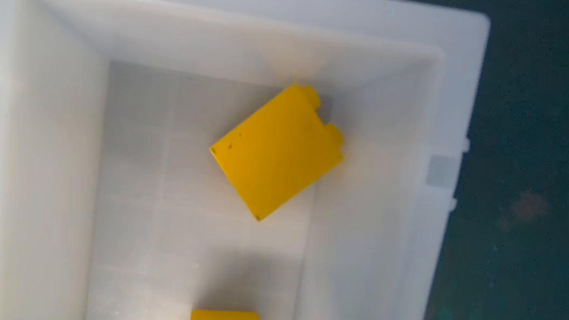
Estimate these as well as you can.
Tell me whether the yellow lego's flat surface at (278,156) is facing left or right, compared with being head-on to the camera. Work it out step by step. Normal (right, down, forward): x=0.20, y=0.04, z=-0.98
Result: right
